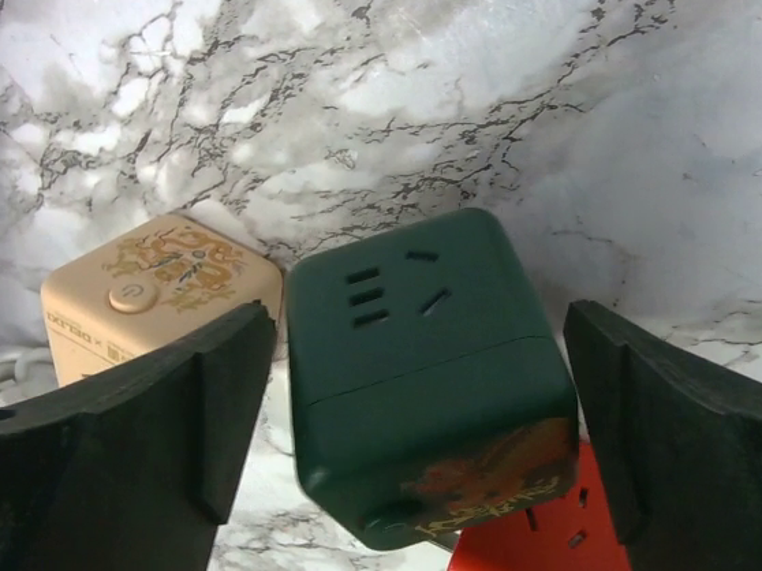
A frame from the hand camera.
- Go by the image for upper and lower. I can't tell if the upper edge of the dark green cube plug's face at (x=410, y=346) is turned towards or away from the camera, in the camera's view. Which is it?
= away from the camera
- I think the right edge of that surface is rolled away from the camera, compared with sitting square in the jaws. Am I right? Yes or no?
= no
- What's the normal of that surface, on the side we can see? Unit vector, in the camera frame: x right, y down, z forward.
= x=-0.26, y=-0.61, z=-0.75
